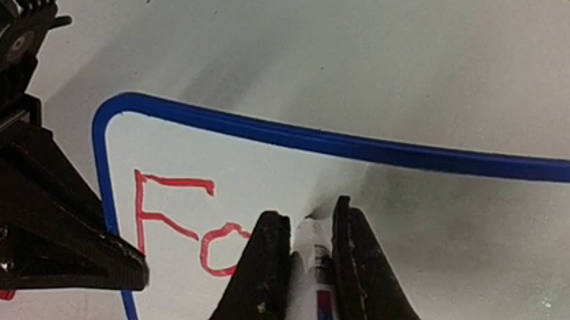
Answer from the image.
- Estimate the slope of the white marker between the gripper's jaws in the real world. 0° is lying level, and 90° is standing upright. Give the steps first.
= Ends: upper <312, 217>; lower <313, 319>
Axis, lower to upper (right, down, forward): (0.05, -0.42, 0.91)
Up: (-0.13, -0.47, -0.88)
Result: 37 degrees
